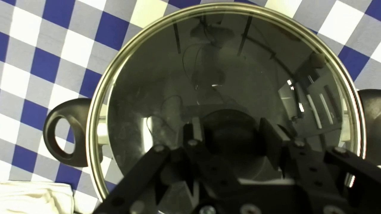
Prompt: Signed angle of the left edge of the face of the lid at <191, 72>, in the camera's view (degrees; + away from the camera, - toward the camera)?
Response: 0

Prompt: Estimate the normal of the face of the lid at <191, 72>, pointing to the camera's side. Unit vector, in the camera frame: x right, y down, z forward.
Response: x=0.00, y=0.03, z=-1.00

